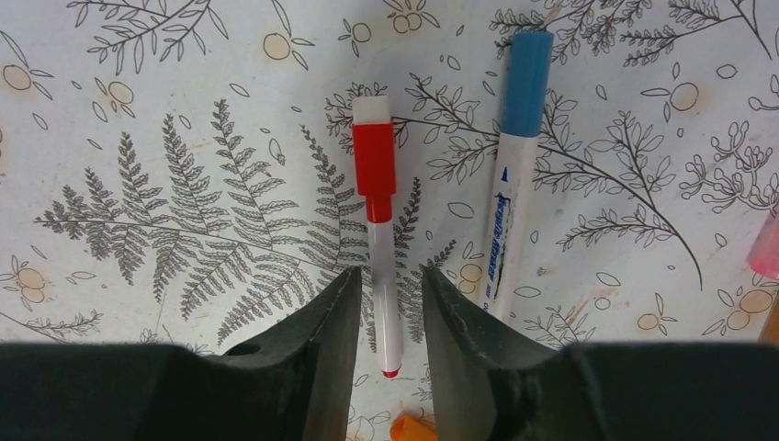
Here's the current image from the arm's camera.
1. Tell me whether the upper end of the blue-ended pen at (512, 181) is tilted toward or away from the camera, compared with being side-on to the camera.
Toward the camera.
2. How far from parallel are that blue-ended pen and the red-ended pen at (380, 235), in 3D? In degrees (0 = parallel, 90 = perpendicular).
7 degrees.
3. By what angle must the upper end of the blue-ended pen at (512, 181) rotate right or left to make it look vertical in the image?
Turn it left by 9 degrees.
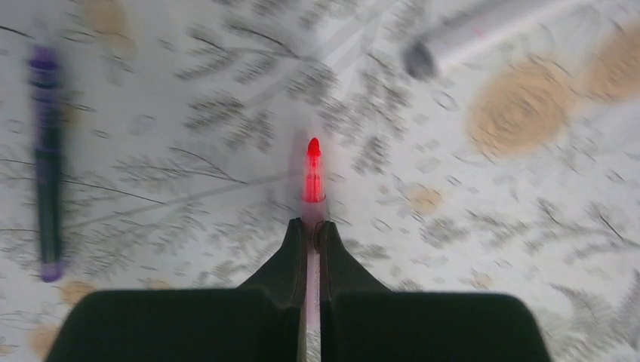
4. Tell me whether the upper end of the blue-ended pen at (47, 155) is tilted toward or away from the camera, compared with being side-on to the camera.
Toward the camera.
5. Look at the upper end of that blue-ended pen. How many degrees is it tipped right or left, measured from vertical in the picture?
Left by 2 degrees.
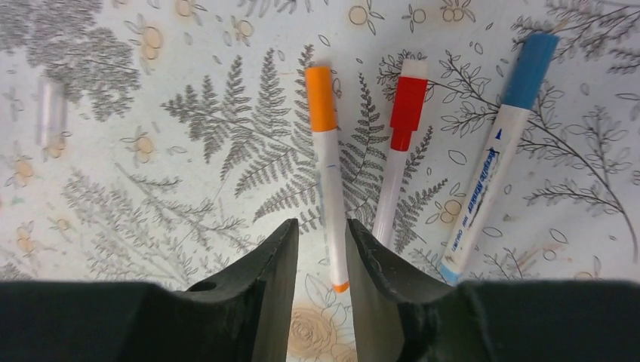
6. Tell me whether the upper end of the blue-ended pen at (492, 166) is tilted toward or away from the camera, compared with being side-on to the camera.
Toward the camera.
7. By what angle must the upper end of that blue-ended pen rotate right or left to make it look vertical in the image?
Turn it left by 22 degrees.
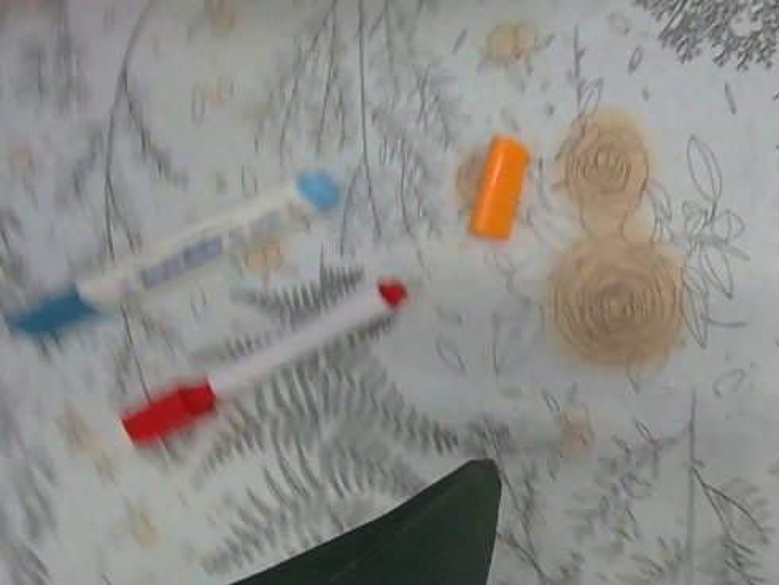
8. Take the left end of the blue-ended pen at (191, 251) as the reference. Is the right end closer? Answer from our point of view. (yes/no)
Yes.
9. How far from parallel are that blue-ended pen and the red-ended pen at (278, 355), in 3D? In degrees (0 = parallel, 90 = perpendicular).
5 degrees.
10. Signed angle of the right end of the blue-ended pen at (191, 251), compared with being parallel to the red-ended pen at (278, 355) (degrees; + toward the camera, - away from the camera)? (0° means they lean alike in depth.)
4
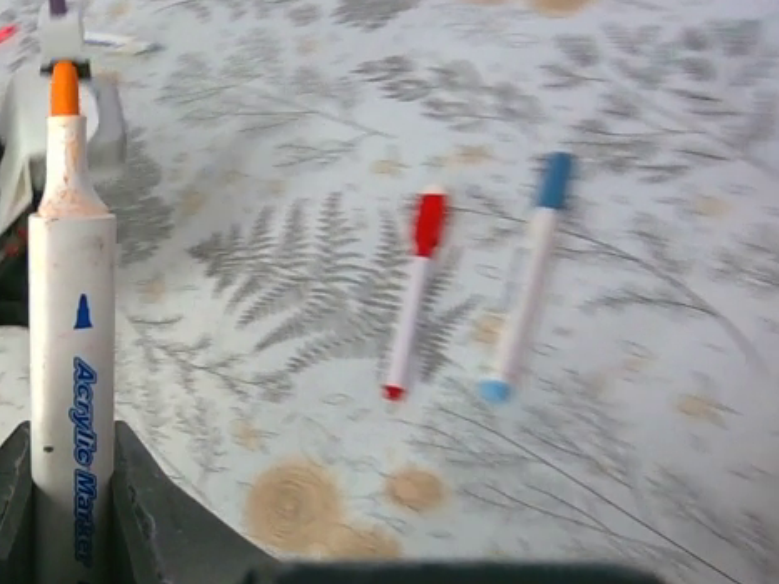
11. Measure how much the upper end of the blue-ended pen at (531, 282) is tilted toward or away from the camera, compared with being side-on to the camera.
Away from the camera by 26 degrees.
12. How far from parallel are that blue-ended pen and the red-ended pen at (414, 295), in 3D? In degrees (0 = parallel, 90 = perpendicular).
3 degrees.
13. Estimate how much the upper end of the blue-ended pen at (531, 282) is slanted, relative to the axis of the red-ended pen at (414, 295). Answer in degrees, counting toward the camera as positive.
-1
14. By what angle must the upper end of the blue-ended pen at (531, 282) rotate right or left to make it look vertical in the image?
Turn it left by 15 degrees.
